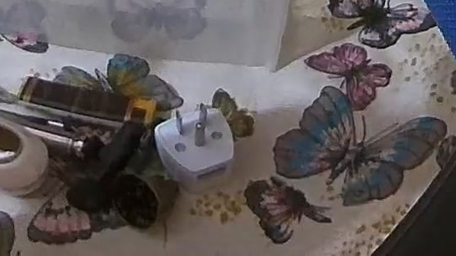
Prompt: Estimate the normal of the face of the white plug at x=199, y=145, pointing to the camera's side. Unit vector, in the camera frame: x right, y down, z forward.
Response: (0.06, -0.39, -0.92)

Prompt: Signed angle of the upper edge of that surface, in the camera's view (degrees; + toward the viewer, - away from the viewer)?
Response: -21

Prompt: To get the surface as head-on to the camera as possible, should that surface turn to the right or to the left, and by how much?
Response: Turn it left by 1°

